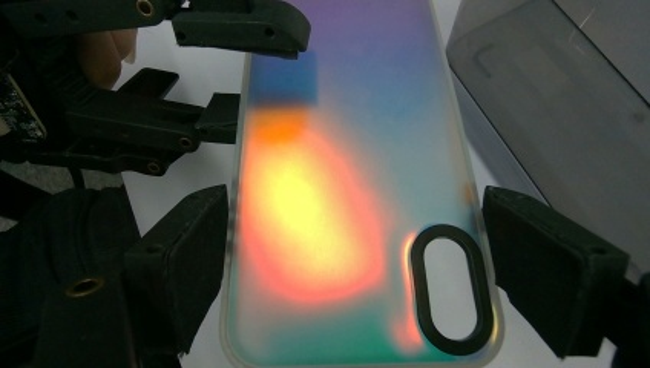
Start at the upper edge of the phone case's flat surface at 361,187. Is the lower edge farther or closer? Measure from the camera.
closer
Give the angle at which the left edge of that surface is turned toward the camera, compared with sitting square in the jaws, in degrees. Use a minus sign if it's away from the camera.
-3
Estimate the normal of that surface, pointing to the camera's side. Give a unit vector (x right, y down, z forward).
[-0.04, -0.36, -0.93]
